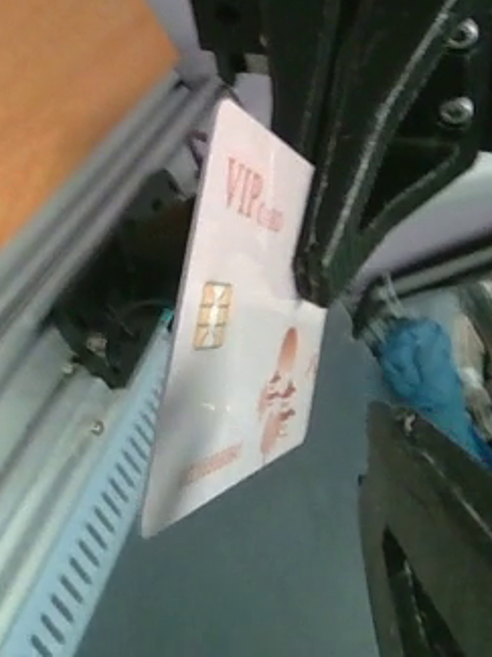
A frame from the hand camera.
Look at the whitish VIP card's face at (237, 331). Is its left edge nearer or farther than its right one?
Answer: nearer
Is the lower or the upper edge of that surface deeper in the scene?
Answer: lower
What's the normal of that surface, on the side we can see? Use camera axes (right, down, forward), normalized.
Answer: (0.91, 0.20, -0.37)
